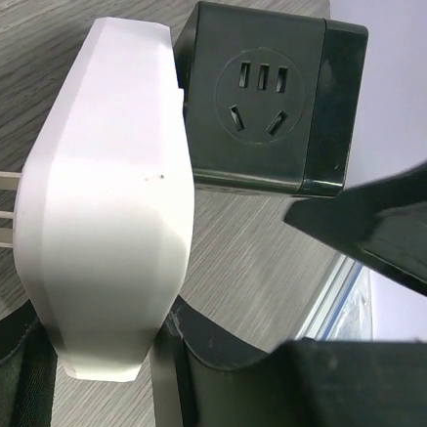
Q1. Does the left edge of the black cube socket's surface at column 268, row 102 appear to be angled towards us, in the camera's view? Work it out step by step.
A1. Normal (right, down, forward): [0.27, 0.02, -0.96]
Result: Yes

